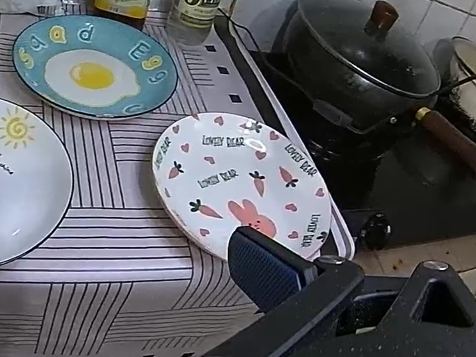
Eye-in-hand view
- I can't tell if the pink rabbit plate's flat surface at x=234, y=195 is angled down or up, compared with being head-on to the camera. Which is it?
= Up.
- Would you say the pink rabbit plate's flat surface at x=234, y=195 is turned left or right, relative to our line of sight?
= Right.
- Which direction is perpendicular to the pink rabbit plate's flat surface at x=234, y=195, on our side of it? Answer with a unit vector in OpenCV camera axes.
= x=0.39, y=-0.62, z=-0.68
